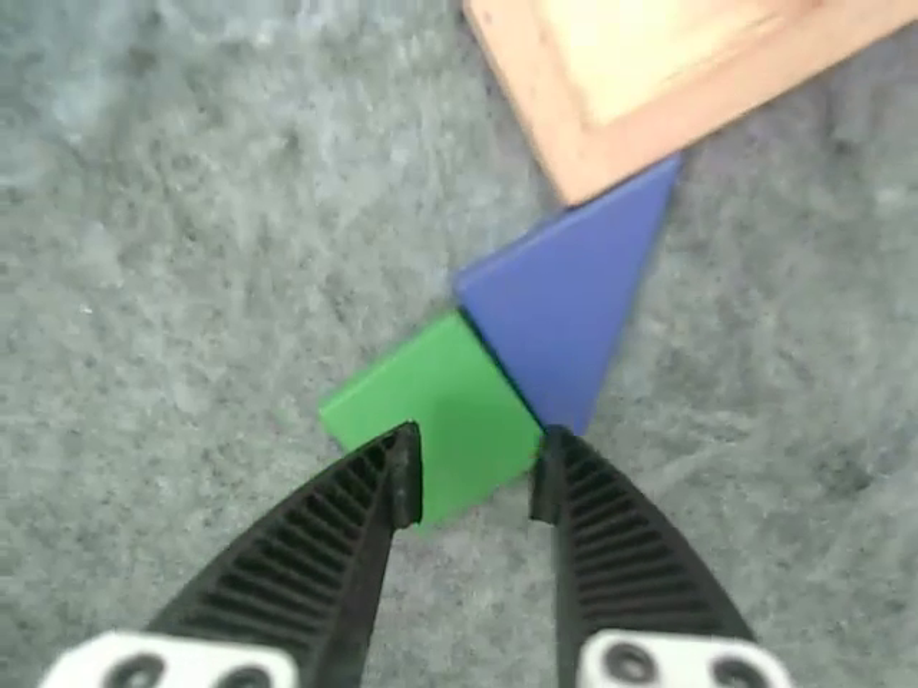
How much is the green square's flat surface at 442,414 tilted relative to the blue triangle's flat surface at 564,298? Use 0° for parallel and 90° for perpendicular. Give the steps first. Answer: Normal (right, down, forward): x=0.03, y=0.31, z=-0.95
Other normal: x=0.03, y=0.33, z=-0.94
Result: 1 deg
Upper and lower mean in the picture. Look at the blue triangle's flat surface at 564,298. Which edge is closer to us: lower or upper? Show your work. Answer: Normal (right, down, forward): x=0.03, y=0.33, z=-0.94
Result: Upper
